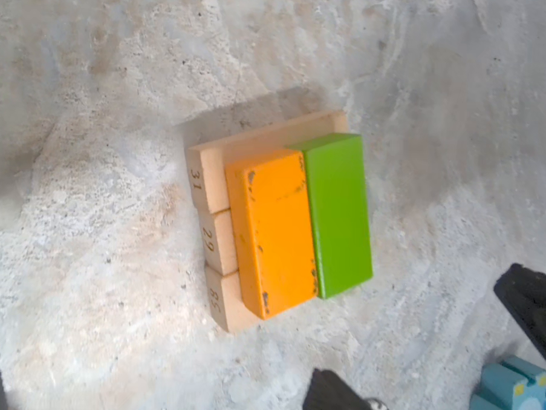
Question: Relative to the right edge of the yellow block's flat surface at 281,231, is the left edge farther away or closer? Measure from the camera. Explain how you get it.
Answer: Normal (right, down, forward): [0.61, 0.17, -0.77]
Result: Closer.

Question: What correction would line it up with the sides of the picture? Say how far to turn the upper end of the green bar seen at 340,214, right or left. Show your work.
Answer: Ends: upper 334,134; lower 346,299
Result: Turn it 4° right.

